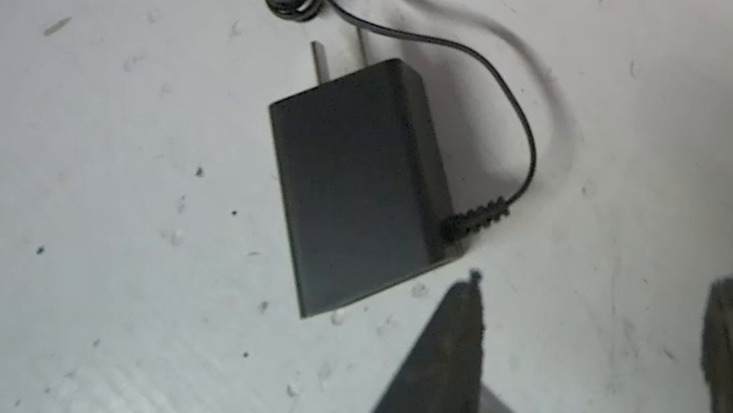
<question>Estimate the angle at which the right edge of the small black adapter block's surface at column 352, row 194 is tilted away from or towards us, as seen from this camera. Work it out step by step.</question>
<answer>Normal (right, down, forward): x=-0.34, y=-0.02, z=-0.94
Result: 21° towards</answer>
